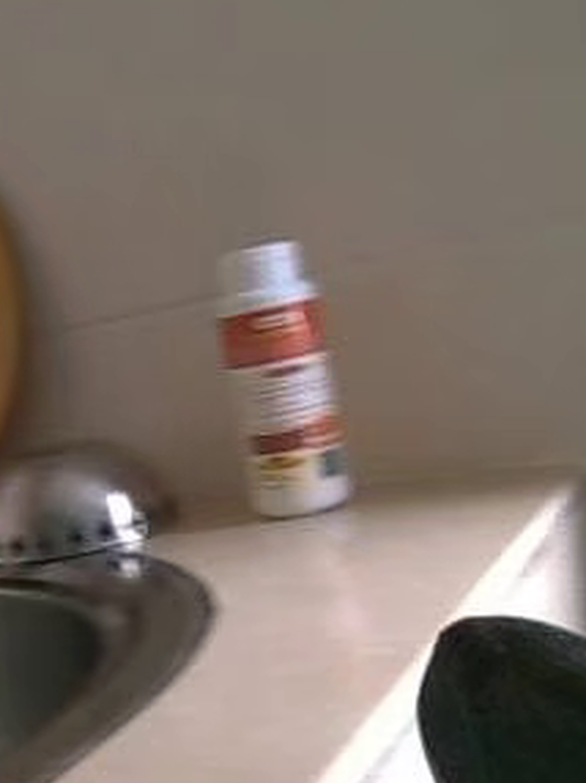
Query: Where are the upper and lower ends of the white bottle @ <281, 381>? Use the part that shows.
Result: <256, 246> and <306, 513>
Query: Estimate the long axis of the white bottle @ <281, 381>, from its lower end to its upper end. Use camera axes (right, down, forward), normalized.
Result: x=-0.19, y=-0.98, z=-0.05
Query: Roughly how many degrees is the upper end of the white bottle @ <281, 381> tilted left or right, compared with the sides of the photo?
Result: 11 degrees left
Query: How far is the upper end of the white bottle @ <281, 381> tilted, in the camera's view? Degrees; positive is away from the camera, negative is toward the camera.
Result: -2
